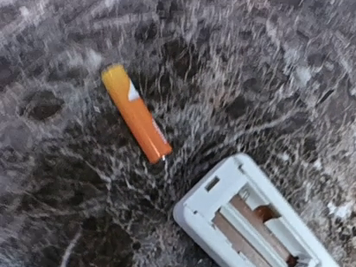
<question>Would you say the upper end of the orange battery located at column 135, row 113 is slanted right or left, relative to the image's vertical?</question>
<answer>left</answer>
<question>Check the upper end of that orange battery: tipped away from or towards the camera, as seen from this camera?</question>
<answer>away from the camera</answer>
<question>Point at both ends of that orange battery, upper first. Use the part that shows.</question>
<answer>column 107, row 69 and column 164, row 157</answer>
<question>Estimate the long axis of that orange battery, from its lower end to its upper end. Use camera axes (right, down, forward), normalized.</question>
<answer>[-0.56, -0.82, 0.11]</answer>
